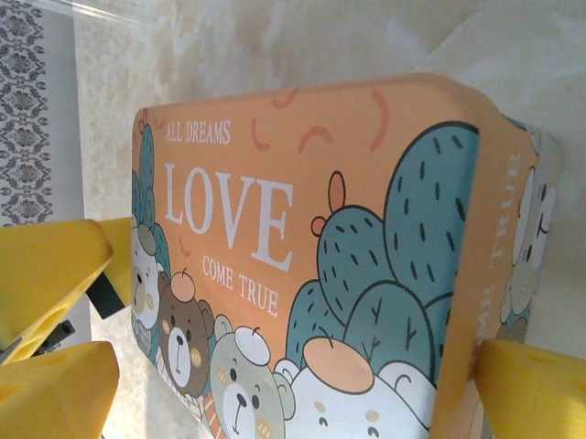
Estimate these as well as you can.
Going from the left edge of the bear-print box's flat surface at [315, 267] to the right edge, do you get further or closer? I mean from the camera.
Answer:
Closer.
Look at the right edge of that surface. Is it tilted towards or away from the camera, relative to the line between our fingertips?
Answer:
Towards.
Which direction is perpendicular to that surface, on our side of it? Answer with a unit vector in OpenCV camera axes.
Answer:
(-0.74, 0.06, -0.67)
